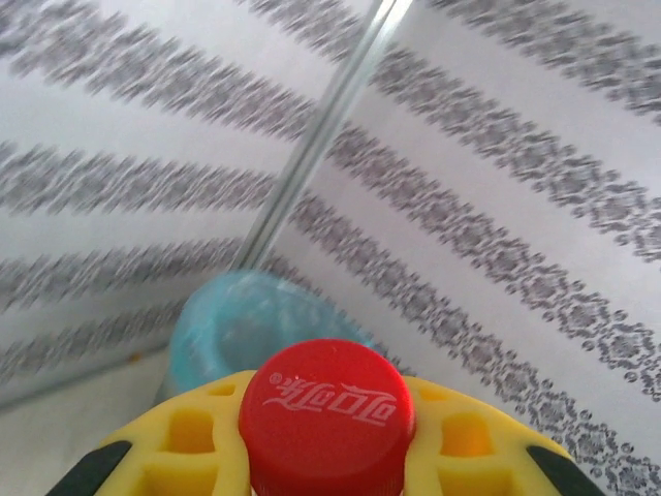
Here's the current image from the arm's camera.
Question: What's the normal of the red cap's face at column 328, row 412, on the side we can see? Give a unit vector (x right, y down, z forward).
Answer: (0.00, -0.68, -0.73)

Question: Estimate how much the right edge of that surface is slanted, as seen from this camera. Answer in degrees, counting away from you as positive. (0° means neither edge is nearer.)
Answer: 0

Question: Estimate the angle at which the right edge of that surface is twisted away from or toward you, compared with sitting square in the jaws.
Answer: 1° toward

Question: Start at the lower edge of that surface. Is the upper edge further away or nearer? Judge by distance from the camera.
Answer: further away

